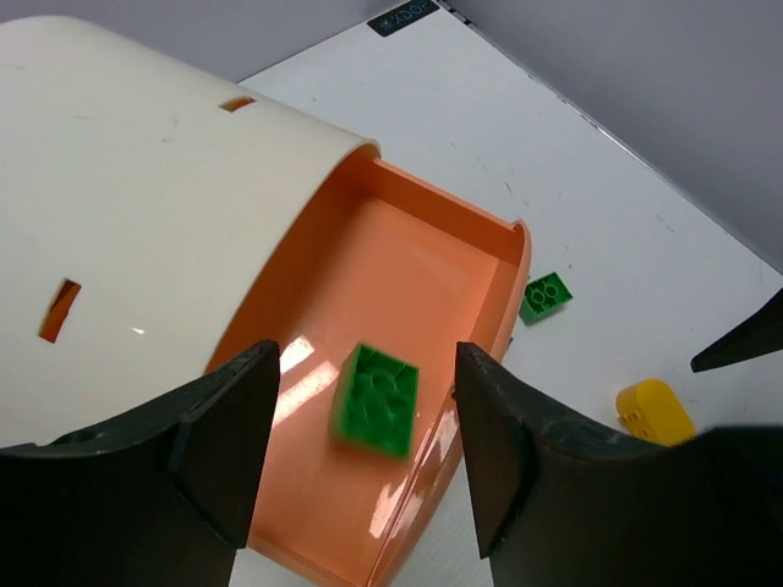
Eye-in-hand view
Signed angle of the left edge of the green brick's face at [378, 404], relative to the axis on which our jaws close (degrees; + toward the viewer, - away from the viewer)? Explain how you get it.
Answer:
Normal (right, down, forward): [0.16, -0.36, -0.92]
Line between the fingertips: [1.00, 0.00, 0.01]
Result: 9
